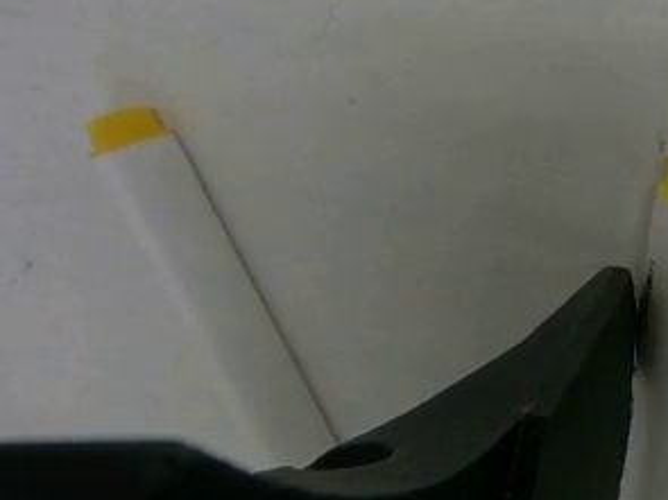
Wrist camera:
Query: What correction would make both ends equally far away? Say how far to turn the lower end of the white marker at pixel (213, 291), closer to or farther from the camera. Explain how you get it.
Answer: Ends: lower (309, 460); upper (113, 112)
Axis, upper to lower (right, down, forward): (0.45, 0.89, 0.06)
Result: Turn it closer to the camera by 3 degrees.
